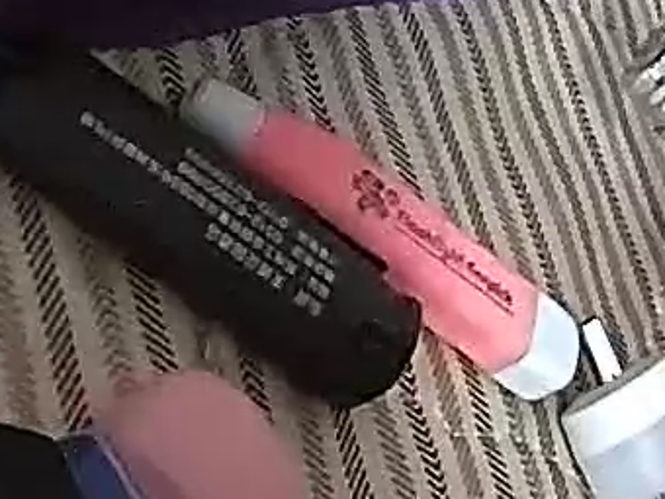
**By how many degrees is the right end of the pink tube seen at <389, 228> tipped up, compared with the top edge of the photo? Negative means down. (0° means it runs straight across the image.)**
-39

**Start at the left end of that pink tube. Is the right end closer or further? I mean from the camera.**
Further

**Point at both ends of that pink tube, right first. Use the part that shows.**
<569, 380> and <202, 80>

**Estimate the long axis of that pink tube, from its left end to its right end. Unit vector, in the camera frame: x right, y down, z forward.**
[0.73, 0.56, 0.39]

